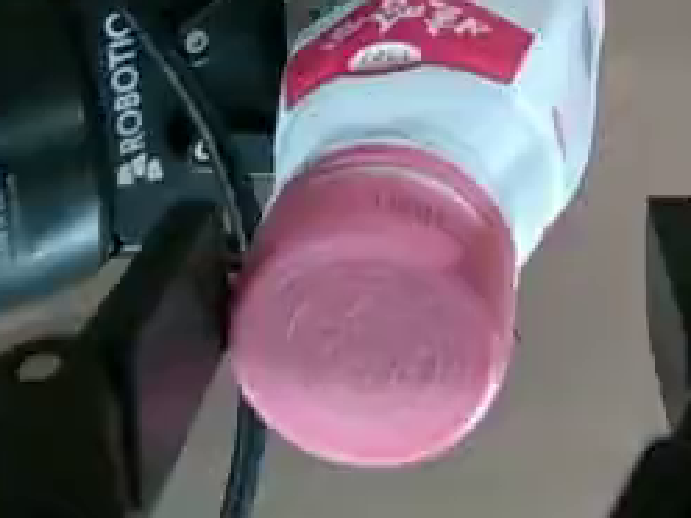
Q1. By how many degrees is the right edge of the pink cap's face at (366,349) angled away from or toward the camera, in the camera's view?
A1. Toward by 9 degrees.

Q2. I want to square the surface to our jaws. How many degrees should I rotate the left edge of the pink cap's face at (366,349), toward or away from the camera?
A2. Turn it toward the camera by 1 degree.

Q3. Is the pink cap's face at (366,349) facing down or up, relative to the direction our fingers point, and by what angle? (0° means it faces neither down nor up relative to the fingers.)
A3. Up by 3 degrees.

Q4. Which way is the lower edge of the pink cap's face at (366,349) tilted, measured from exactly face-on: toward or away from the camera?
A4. Away.

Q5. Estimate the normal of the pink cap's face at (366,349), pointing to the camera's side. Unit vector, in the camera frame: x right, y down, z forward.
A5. [-0.16, 0.40, -0.90]

